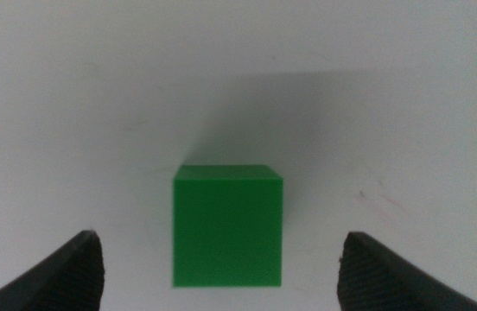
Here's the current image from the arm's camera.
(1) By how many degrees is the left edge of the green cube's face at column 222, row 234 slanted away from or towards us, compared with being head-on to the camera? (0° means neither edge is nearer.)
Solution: towards us by 4°
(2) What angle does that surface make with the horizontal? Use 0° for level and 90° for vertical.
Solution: 0°
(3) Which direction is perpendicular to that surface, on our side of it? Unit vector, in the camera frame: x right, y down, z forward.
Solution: (0.11, 0.06, -0.99)
